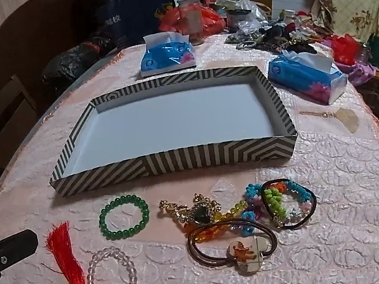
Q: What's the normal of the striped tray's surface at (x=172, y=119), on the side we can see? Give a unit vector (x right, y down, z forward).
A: (-0.18, -0.75, -0.64)
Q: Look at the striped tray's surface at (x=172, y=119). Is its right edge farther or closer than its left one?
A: closer
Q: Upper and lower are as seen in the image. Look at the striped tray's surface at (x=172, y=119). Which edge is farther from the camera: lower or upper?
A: upper
